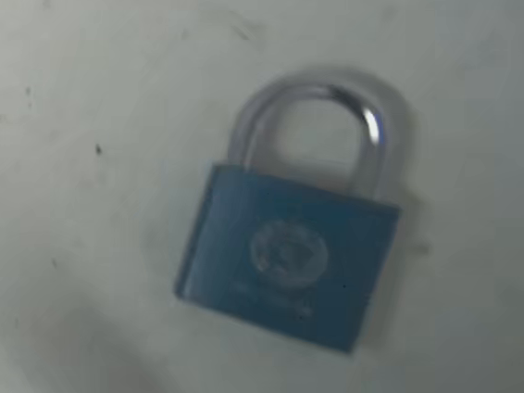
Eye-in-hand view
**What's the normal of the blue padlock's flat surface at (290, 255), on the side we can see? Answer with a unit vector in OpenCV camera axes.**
x=0.12, y=-0.02, z=-0.99

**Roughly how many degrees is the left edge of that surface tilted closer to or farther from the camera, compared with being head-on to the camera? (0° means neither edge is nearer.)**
closer to the camera by 8°

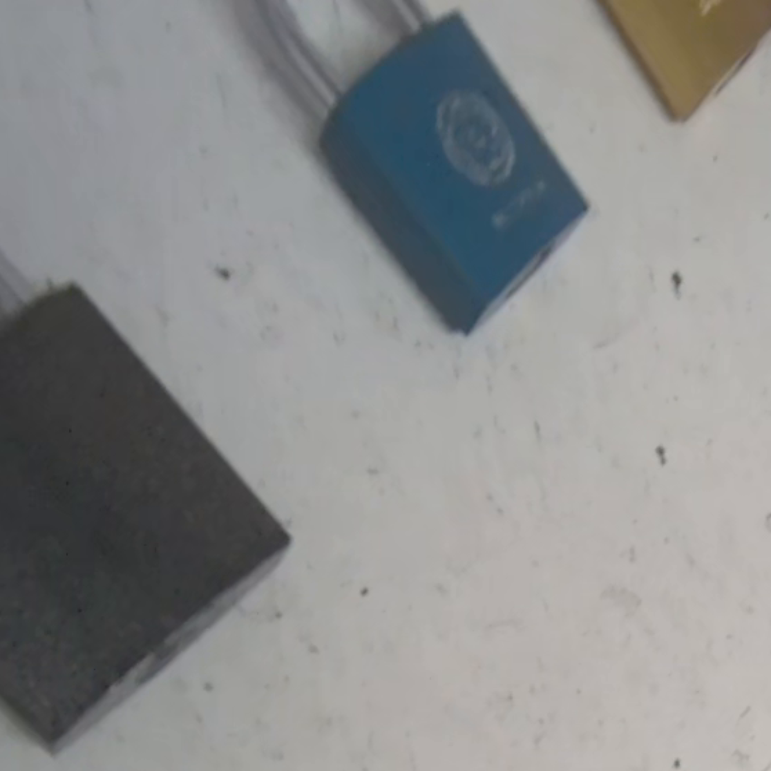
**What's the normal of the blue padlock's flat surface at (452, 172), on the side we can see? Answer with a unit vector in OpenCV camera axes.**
x=0.29, y=-0.42, z=-0.86

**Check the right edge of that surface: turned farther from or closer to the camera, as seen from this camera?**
farther from the camera

